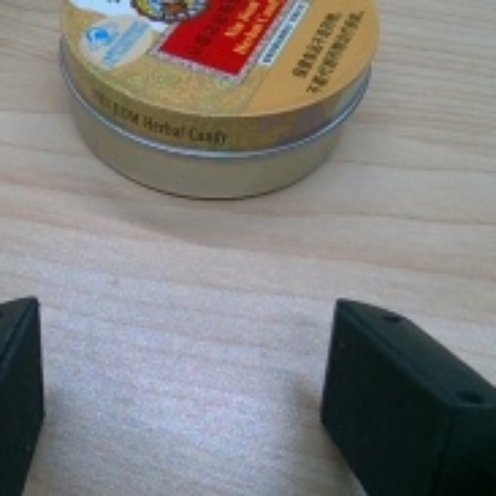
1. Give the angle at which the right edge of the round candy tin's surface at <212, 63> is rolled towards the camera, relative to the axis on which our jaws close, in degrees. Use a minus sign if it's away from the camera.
1
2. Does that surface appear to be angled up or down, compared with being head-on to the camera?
up
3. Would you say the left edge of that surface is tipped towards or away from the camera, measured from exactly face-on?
towards the camera
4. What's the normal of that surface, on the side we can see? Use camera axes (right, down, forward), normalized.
(0.15, -0.58, -0.80)
